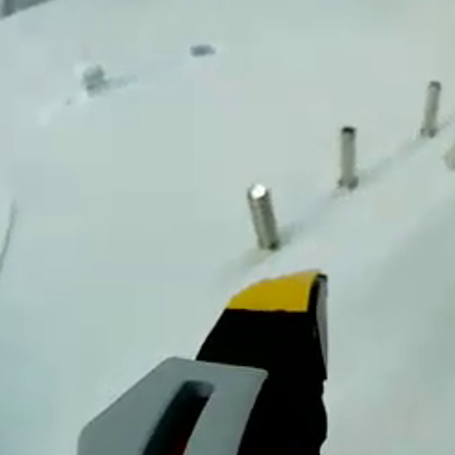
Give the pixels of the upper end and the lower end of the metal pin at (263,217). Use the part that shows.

(256,184) and (271,249)

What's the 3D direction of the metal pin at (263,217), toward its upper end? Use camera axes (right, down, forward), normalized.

x=-0.20, y=-0.64, z=-0.74

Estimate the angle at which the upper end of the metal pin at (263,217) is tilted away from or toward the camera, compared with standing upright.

1° away from the camera.

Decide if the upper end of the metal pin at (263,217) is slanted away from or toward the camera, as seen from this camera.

Toward the camera.

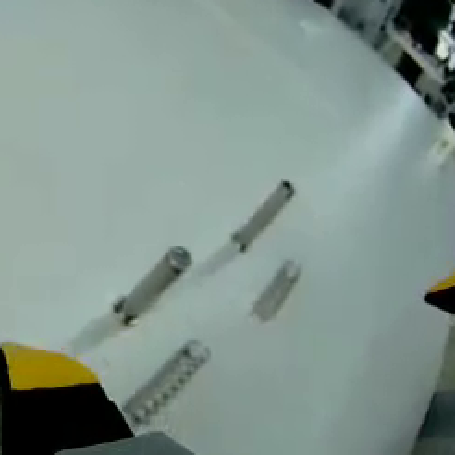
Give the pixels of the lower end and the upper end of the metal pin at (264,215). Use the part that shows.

(237,245) and (291,184)

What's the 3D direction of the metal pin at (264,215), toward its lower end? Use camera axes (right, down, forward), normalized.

x=-0.55, y=0.57, z=0.61

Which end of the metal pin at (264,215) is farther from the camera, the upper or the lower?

The lower end.

